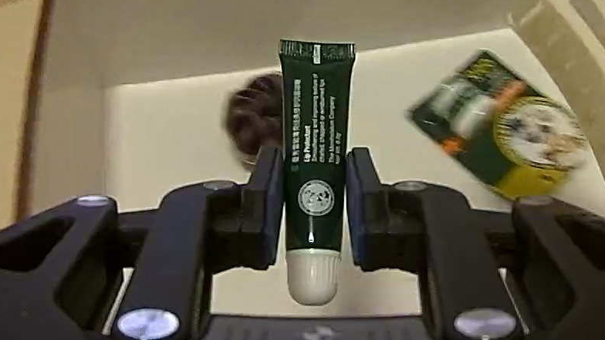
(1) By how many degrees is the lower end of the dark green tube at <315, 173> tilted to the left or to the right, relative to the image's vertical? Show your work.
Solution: Ends: lower <314, 304>; upper <316, 40>
Result: 0 degrees
